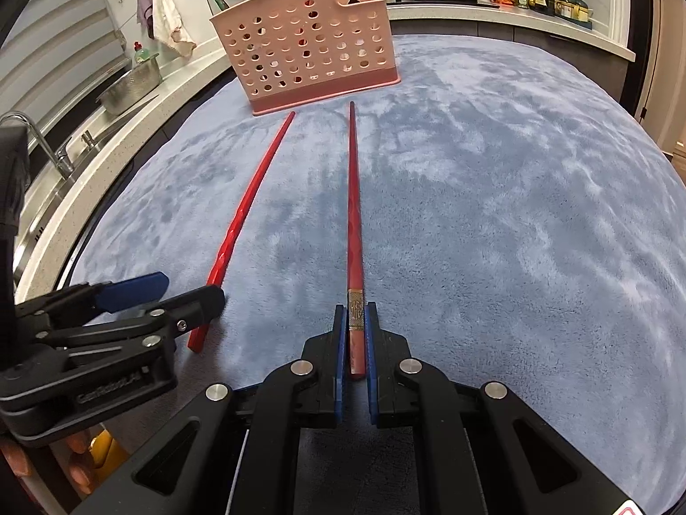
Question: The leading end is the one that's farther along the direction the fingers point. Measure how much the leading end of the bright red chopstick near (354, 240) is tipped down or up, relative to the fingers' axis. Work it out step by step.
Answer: Ends: upper (352, 101); lower (357, 379)
Axis, lower to upper (right, down, forward): (0.01, -0.82, 0.57)
Fingers: (0.05, -0.30, 0.95)
Result: up by 38 degrees

